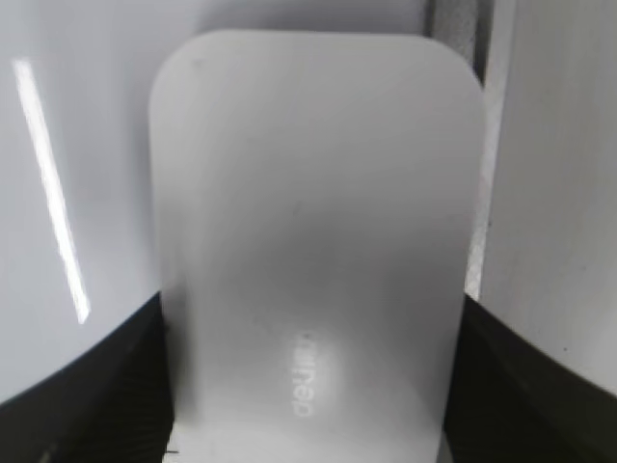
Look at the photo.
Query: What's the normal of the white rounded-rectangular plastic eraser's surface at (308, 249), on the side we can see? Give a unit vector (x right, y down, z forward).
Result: x=-0.03, y=0.33, z=-0.94
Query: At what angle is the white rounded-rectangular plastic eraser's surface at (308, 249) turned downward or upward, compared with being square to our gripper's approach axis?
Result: 7 degrees up
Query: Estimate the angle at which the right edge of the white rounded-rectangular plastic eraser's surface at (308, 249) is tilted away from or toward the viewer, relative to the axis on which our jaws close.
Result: 3 degrees toward
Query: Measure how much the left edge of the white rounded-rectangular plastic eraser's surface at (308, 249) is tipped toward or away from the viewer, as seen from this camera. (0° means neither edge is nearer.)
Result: 2 degrees away
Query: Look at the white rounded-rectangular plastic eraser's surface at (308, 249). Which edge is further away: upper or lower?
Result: lower
